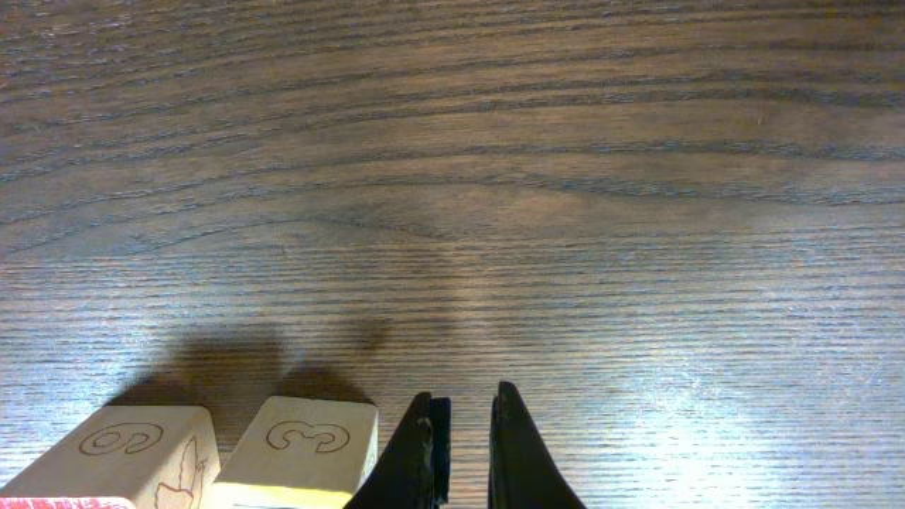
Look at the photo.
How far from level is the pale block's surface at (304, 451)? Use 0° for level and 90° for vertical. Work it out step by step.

Normal (right, down, forward): (0.07, -0.92, -0.38)
Up: (-0.02, 0.29, -0.96)
Result: 84°.

